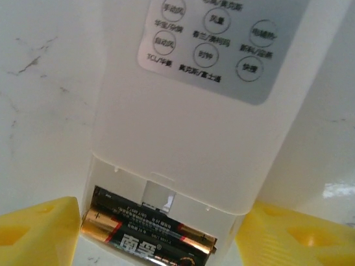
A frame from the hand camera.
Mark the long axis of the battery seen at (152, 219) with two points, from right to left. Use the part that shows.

(216, 246) and (92, 194)

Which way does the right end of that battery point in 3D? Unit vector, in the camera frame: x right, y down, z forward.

x=0.94, y=0.32, z=-0.09

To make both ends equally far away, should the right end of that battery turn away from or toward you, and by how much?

Turn it 4° away from me.

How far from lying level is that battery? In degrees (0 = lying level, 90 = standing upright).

0°.

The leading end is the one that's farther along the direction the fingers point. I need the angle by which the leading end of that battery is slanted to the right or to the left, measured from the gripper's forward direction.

73° left.

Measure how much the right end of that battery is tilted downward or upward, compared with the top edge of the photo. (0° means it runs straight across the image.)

23° down.

